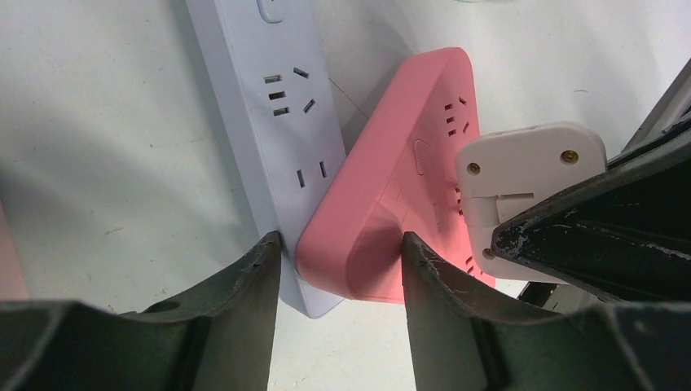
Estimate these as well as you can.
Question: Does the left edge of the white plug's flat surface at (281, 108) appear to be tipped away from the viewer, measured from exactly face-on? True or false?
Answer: false

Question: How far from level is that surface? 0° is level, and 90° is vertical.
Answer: 17 deg

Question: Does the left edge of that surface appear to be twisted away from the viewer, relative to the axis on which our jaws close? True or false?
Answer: false

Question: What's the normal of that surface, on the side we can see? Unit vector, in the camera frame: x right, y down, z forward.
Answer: [0.65, 0.08, -0.76]

